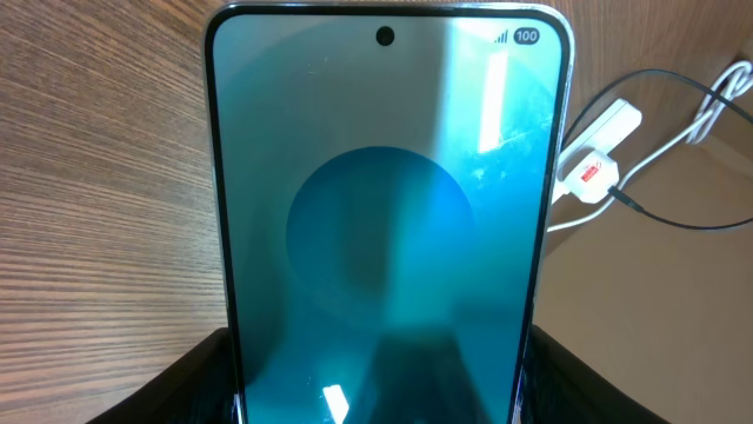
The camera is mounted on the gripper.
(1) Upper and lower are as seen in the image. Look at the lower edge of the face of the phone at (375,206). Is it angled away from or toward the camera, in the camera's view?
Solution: away
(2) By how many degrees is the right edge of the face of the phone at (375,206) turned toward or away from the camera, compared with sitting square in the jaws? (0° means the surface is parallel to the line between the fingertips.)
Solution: toward by 3°
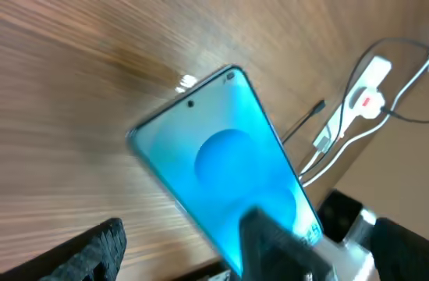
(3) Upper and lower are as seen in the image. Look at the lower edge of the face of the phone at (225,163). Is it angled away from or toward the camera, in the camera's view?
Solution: away
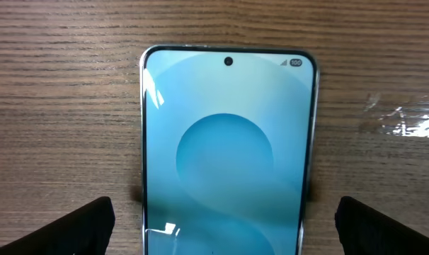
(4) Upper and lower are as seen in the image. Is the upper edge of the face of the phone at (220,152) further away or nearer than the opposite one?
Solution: nearer
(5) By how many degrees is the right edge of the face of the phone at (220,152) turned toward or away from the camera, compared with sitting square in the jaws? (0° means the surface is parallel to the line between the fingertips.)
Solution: toward by 2°
